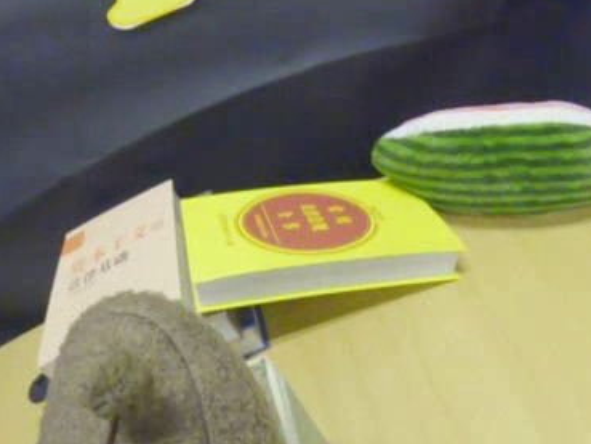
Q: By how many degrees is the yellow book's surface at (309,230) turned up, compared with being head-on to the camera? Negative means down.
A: 59
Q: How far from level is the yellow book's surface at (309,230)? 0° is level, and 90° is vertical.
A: 23 deg
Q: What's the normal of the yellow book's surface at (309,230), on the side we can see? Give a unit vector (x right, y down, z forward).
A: x=0.01, y=-0.87, z=-0.50
